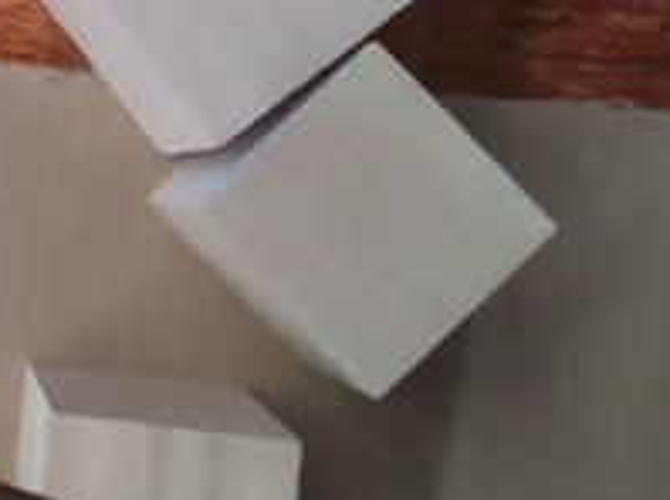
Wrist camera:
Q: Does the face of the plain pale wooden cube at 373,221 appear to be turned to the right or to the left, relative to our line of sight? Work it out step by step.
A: Normal (right, down, forward): (0.27, 0.08, -0.96)
Result: Right
